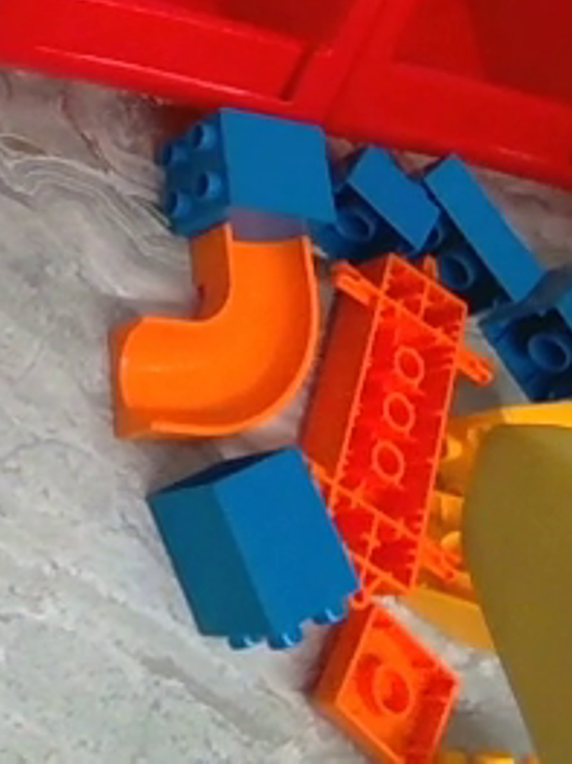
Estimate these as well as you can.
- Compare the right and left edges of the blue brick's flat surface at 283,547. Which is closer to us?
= The left edge
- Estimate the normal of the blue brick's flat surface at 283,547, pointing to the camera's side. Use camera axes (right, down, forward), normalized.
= [0.58, -0.20, -0.79]
